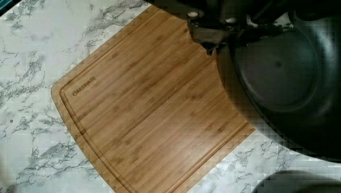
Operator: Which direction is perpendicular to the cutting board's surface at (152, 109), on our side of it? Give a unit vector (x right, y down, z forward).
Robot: (-0.10, -0.16, -0.98)
